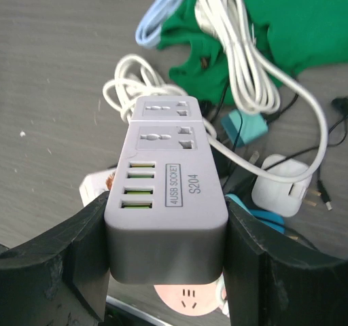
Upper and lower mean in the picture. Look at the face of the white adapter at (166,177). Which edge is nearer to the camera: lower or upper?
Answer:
lower
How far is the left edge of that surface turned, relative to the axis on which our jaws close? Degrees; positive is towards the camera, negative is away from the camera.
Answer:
0
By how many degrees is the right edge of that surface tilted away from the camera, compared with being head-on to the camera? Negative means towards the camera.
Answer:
-2
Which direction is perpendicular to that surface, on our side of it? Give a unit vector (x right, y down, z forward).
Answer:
(0.00, -0.86, -0.51)
